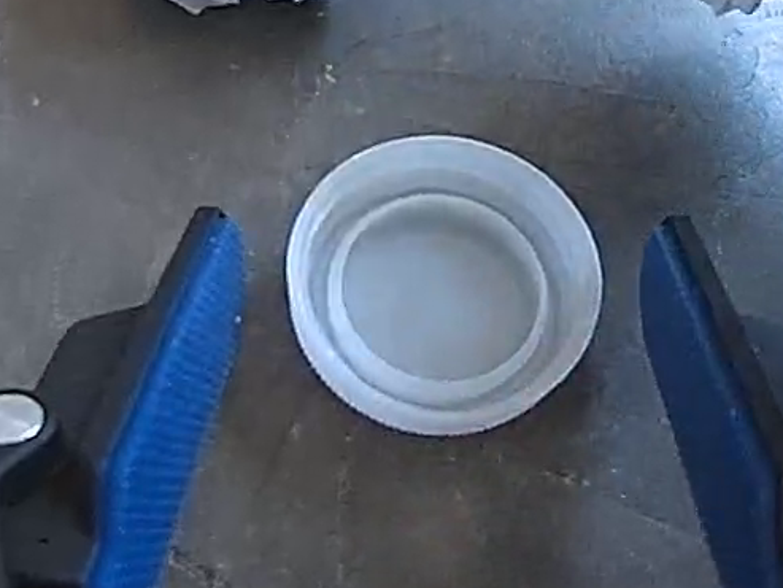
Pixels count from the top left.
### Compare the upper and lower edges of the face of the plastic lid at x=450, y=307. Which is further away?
The upper edge

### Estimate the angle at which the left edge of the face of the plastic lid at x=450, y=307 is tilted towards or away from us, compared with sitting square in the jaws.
Towards us by 5 deg

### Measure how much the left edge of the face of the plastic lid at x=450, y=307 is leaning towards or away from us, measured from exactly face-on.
Towards us by 7 deg

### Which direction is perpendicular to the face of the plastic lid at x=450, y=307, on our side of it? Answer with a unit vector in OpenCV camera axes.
[0.07, -0.26, -0.96]

